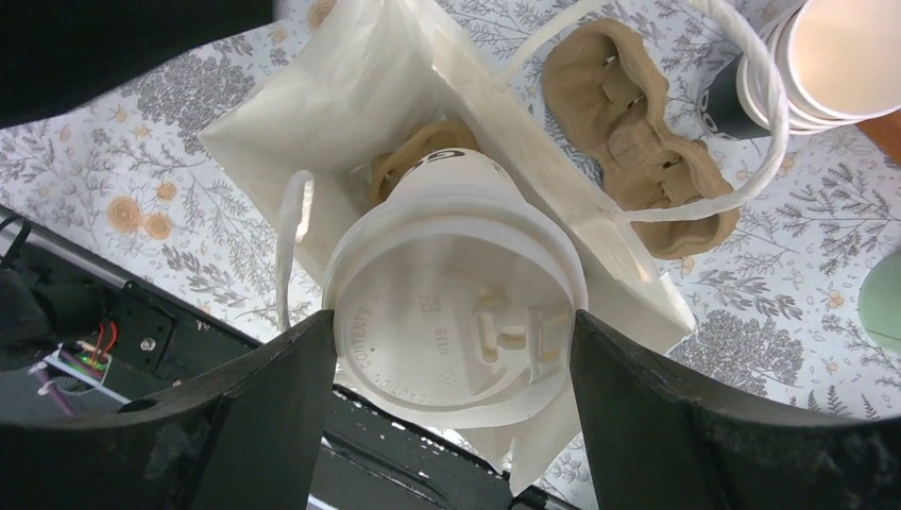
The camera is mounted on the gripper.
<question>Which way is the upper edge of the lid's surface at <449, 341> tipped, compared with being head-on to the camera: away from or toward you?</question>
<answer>toward me</answer>
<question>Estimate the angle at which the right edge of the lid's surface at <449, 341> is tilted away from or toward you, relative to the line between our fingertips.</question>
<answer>0 degrees</answer>
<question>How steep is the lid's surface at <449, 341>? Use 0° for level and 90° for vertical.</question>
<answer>13 degrees</answer>
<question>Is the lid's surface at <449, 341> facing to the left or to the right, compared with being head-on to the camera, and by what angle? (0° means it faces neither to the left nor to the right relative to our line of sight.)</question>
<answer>to the left by 1 degree</answer>
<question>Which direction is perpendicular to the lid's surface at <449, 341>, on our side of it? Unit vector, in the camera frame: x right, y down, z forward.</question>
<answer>(-0.01, 0.27, -0.96)</answer>
